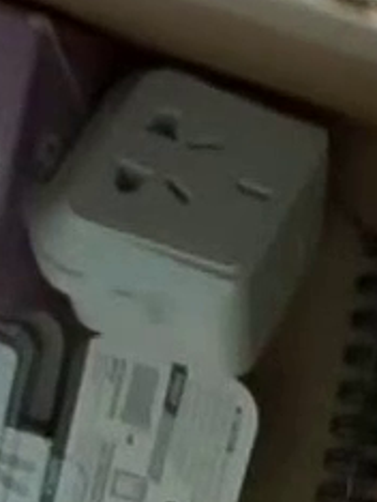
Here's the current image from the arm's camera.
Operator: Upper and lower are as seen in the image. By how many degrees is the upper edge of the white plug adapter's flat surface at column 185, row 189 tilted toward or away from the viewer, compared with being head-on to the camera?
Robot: away by 39°
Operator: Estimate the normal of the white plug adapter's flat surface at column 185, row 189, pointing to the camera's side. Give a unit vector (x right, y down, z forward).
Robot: (0.03, -0.60, -0.80)
